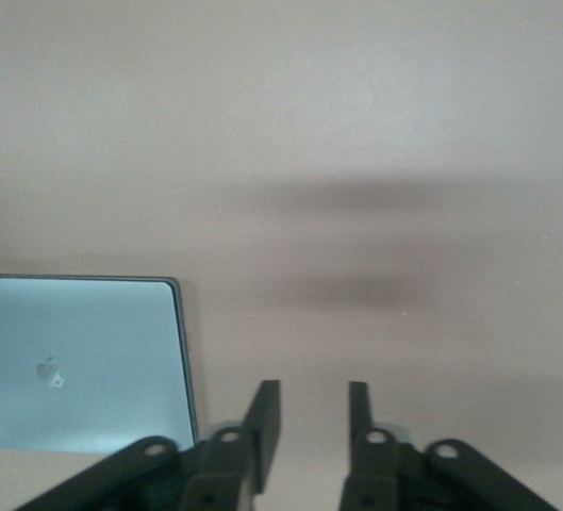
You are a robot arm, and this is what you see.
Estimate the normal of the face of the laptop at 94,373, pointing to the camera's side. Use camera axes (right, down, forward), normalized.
[-0.23, 0.26, -0.94]
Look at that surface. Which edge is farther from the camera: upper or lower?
the lower edge
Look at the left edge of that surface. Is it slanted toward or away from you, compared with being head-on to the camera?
away from me
